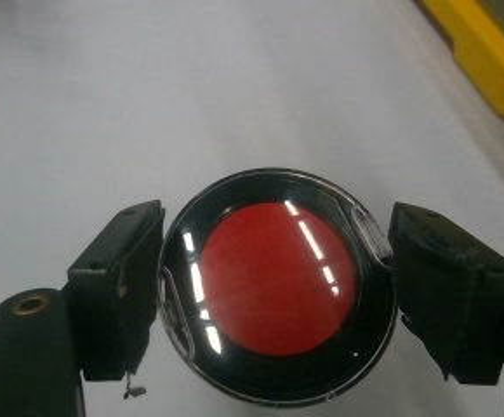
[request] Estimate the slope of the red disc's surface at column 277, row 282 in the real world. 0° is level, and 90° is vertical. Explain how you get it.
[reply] Normal (right, down, forward): (0.04, -0.43, -0.90)
Up: (0.08, -0.42, -0.90)
Result: 3 deg
